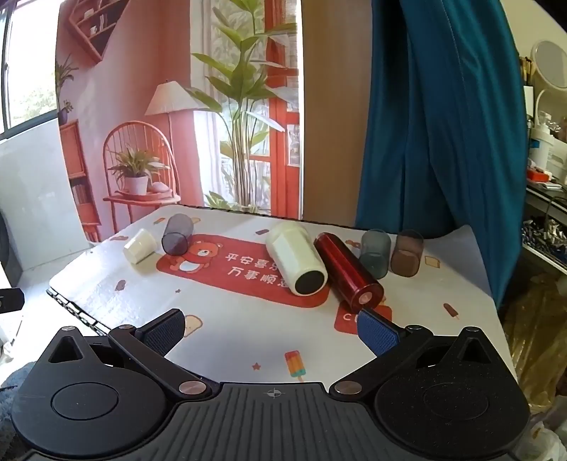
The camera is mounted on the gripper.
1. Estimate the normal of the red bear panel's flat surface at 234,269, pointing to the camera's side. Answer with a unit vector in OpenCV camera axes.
(0.00, -0.89, -0.46)
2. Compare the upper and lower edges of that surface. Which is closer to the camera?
lower
